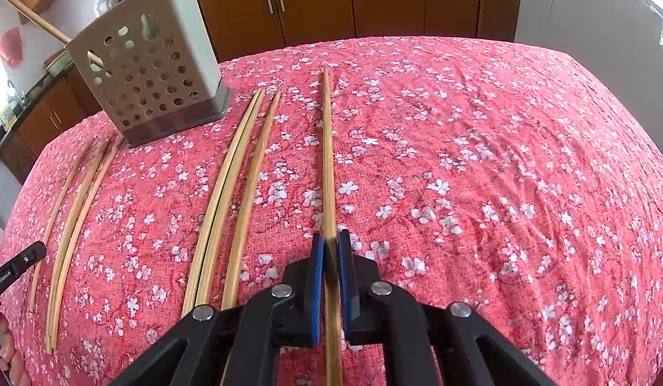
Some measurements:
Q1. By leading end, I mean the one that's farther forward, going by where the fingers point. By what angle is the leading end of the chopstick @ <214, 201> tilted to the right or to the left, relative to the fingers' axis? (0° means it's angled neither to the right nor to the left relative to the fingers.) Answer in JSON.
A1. {"direction": "right", "degrees": 1}

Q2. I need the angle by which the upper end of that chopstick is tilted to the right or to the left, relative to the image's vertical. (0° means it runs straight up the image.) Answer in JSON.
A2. {"direction": "right", "degrees": 18}

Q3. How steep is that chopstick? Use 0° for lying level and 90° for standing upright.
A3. 0 degrees.

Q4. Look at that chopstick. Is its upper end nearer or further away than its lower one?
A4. Further away.

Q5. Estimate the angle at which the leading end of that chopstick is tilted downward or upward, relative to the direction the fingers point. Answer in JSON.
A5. {"direction": "up", "degrees": 35}

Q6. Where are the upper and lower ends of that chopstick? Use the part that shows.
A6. <259, 88> and <185, 317>

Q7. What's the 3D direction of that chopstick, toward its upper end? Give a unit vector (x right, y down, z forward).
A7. (0.02, -0.80, 0.59)

